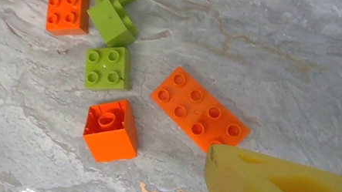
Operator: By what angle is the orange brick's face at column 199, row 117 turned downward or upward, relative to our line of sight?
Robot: Upward by 2°.
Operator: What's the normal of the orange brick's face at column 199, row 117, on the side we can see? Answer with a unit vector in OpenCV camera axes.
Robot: [-0.14, -0.09, -0.99]
